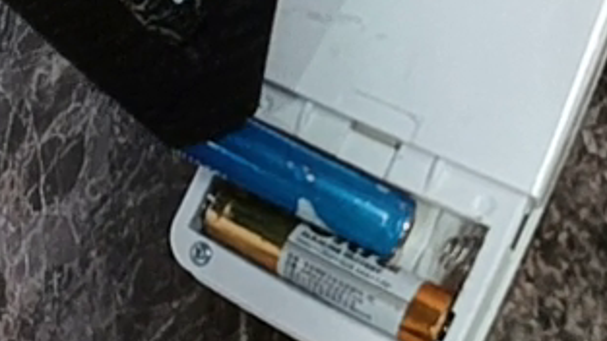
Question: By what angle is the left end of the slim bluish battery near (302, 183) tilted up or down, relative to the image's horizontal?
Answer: Up by 26 deg

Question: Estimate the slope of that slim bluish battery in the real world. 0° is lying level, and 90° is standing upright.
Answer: 5 deg

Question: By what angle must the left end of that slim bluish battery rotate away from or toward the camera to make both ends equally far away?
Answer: Turn it toward the camera by 19 deg

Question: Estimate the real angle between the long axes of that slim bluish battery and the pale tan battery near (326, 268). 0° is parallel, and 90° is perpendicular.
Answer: 6 deg

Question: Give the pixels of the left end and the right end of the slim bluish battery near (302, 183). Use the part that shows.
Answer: (198, 130) and (408, 232)

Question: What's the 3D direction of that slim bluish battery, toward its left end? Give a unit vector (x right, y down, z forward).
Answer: x=-0.86, y=-0.41, z=0.31

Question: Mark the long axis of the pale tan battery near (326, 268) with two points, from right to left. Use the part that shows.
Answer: (446, 329) and (209, 201)

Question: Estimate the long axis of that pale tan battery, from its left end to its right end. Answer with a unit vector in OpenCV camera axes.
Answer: x=0.81, y=0.41, z=-0.42

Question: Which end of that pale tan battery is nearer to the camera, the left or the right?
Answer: Right

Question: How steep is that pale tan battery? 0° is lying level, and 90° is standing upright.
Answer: 1 deg

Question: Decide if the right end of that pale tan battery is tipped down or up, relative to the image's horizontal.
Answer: Down

